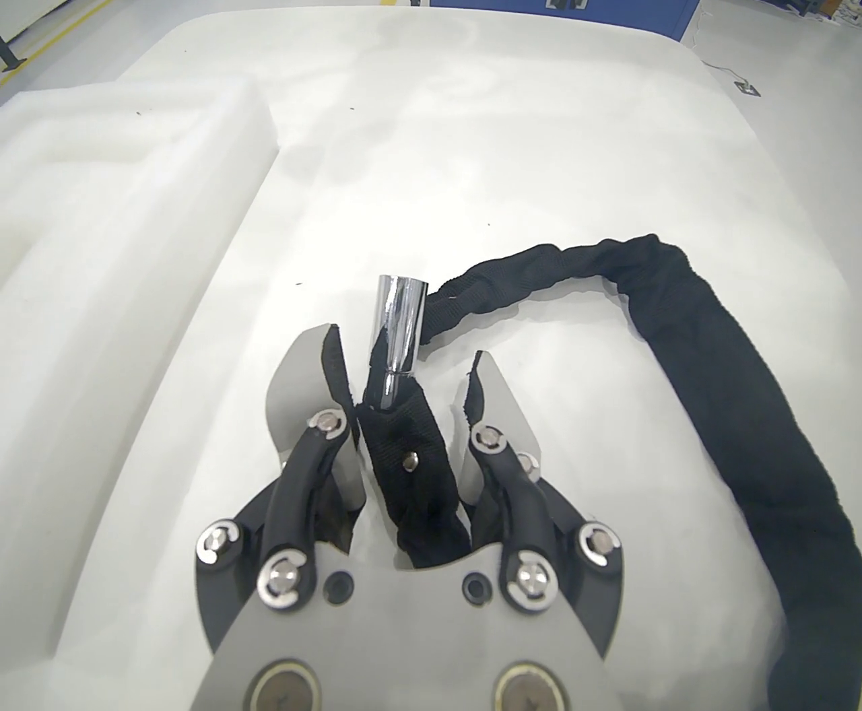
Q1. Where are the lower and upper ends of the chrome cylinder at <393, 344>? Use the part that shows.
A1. <383, 410> and <403, 276>

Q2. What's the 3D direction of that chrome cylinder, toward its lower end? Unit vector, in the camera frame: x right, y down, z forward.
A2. (-0.15, 0.99, 0.01)

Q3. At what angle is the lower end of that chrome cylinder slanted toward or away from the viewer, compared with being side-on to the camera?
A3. 0 degrees

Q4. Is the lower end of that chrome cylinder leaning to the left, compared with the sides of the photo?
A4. yes

